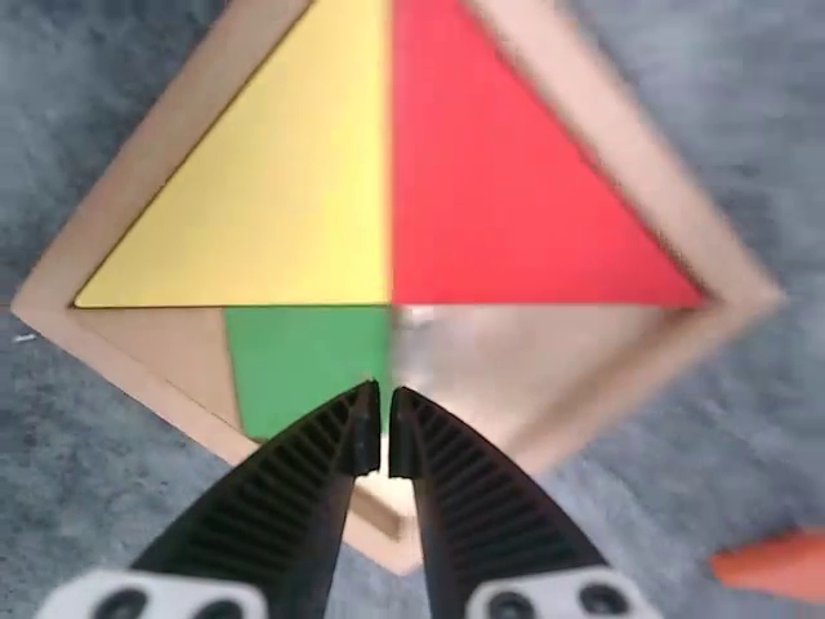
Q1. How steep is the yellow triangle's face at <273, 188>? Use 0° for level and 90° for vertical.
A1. 4°.

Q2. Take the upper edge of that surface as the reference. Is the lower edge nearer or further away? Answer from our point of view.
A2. Further away.

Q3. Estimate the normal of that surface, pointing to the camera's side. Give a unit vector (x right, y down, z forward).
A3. x=-0.01, y=0.37, z=-0.93

